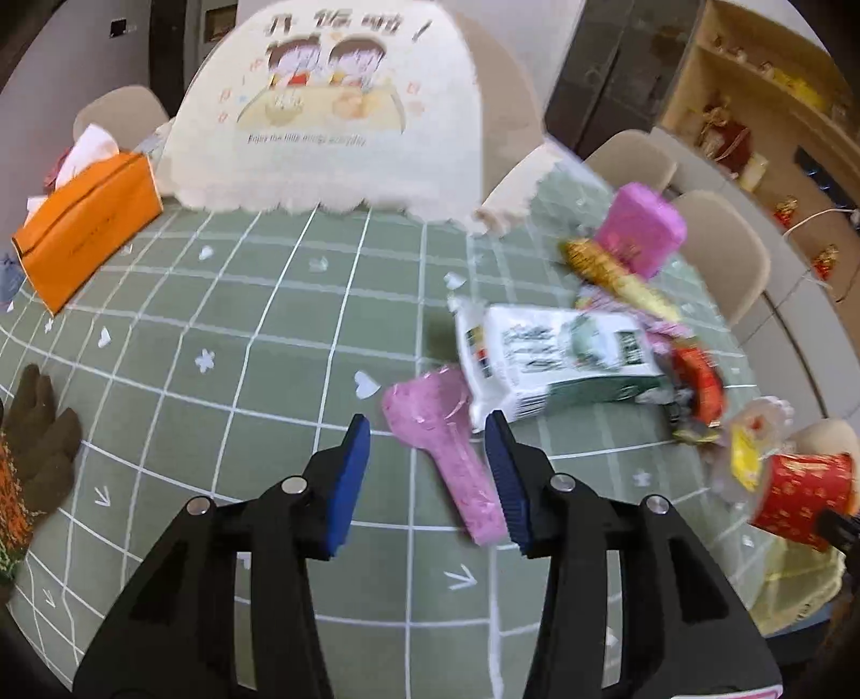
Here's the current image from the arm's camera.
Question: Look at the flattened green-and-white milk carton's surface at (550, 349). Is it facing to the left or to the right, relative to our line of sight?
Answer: right

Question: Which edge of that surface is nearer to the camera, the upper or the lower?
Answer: lower

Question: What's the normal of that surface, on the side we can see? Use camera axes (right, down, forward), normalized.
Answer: [0.19, -0.55, -0.82]

